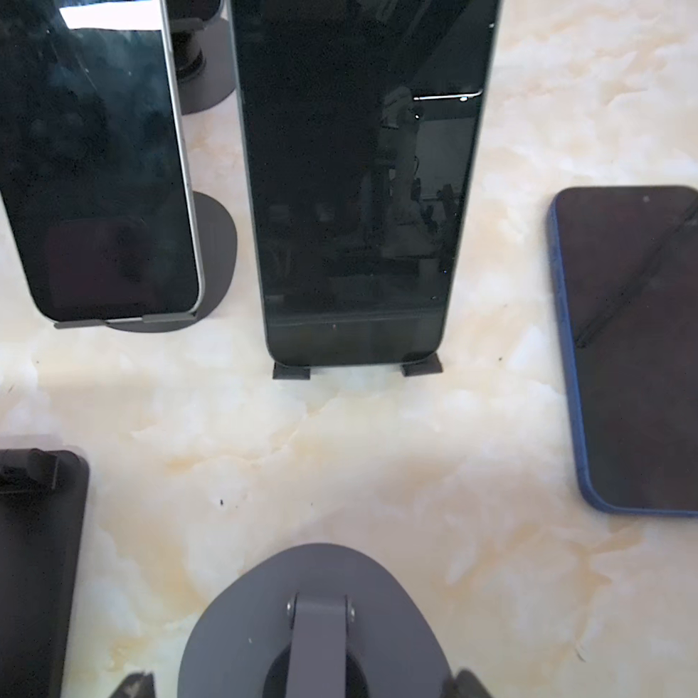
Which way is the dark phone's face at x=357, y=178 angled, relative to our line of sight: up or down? Down.
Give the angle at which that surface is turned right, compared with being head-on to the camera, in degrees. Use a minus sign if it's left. 5
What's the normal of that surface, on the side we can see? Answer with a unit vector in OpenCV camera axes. (0.07, 0.60, -0.79)
